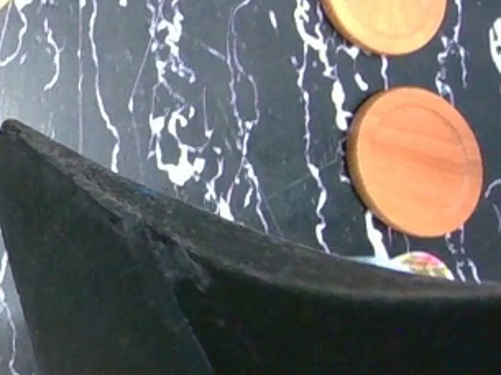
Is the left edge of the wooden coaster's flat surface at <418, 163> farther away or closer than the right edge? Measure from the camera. Closer.
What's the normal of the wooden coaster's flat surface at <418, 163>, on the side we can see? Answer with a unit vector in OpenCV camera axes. [0.65, 0.02, -0.76]
